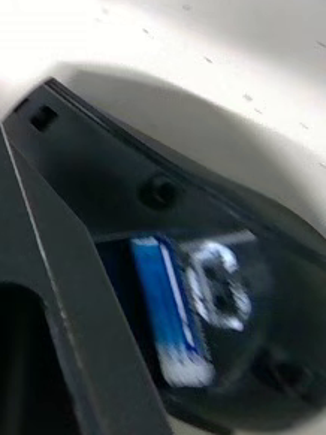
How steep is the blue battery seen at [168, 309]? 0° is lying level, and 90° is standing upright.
7°
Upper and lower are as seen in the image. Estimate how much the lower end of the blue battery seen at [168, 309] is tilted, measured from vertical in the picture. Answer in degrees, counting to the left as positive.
-17
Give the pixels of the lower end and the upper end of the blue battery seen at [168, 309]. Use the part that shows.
[192, 388] and [146, 237]
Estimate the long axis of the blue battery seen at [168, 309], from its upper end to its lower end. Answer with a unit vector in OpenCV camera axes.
[0.24, 0.97, -0.03]
